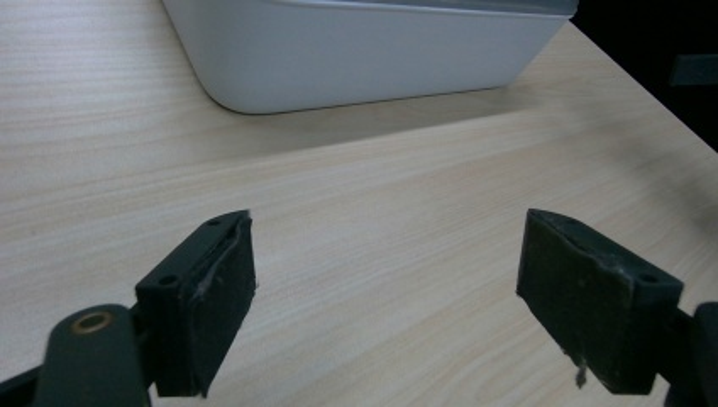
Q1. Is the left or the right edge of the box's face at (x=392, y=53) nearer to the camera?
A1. Left

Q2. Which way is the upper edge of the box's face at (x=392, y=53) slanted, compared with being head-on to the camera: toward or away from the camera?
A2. Toward

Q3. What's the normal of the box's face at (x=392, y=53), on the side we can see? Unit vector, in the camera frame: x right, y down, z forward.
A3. [0.47, 0.82, -0.34]

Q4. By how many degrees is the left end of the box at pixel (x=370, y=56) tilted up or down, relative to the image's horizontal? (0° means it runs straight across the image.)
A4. Down by 4°

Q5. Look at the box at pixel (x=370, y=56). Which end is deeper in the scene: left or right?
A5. Right

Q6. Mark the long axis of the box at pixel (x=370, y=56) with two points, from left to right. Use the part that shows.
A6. (x=179, y=69) and (x=570, y=45)

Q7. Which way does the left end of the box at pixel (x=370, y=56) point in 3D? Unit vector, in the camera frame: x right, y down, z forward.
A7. [-0.82, 0.25, -0.51]

